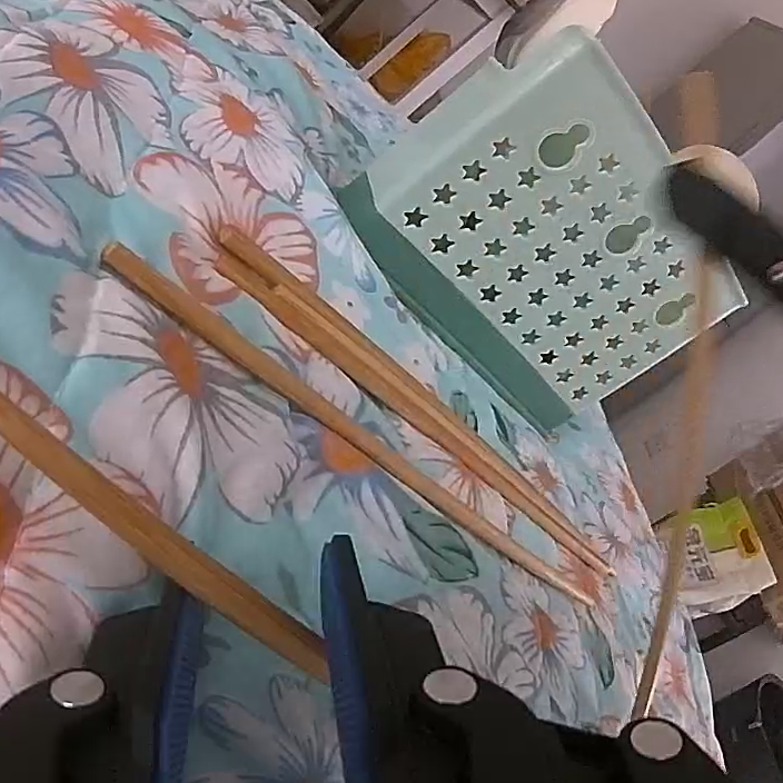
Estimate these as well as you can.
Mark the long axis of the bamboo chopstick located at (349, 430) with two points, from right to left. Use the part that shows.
(592, 610) and (103, 251)
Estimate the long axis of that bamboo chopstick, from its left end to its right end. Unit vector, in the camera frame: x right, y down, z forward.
[0.63, 0.51, 0.59]
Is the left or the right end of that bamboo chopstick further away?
right
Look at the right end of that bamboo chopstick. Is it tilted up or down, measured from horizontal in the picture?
down
